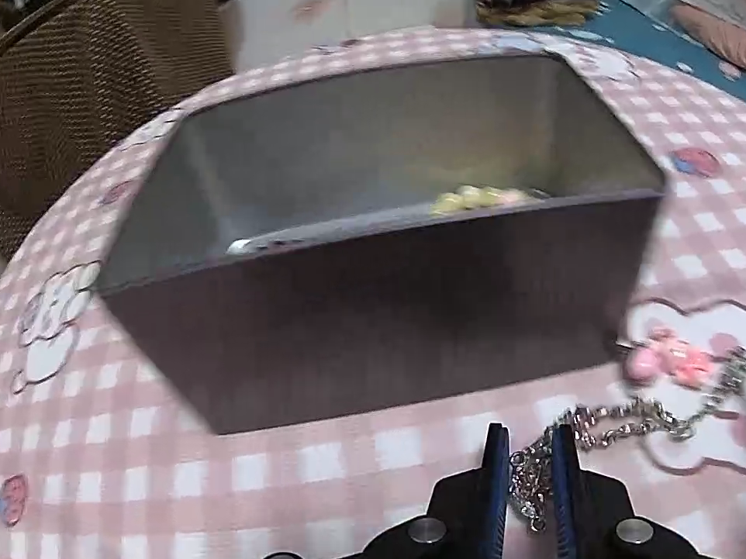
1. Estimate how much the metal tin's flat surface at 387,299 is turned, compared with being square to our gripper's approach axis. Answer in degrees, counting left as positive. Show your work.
Normal (right, down, forward): [0.06, 0.70, -0.71]
Fingers: [0.30, -0.18, 0.94]
Result: -19
